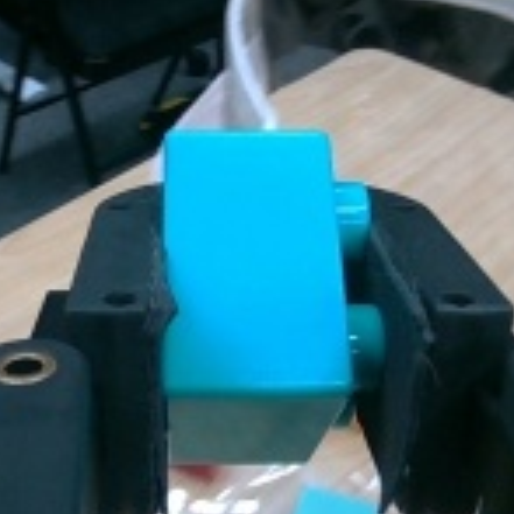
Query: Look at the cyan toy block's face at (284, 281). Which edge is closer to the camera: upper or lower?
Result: Lower
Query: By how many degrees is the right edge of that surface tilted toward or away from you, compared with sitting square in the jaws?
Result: 0°
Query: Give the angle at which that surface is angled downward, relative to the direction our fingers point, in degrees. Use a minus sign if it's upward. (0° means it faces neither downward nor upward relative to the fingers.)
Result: -45
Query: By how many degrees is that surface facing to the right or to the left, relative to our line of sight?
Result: 6° right
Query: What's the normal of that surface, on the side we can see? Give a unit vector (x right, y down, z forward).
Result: x=0.06, y=-0.49, z=-0.87
